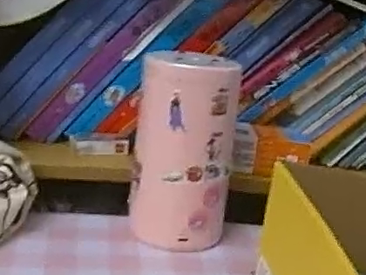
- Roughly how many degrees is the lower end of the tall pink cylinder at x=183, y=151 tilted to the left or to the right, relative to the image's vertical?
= 6° left
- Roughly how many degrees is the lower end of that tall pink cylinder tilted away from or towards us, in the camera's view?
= 16° away
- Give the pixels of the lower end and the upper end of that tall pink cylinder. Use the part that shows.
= x=172, y=250 and x=194, y=53
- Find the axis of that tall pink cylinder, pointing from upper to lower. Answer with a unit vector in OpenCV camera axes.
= x=-0.10, y=0.96, z=0.25
